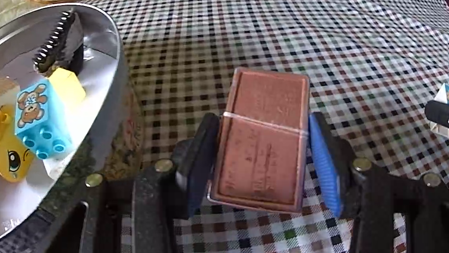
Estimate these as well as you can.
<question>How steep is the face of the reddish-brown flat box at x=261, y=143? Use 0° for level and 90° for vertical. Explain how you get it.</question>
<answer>Normal (right, down, forward): (-0.07, -0.37, -0.92)
Up: (-0.06, -0.58, -0.81)
Result: 13 deg</answer>
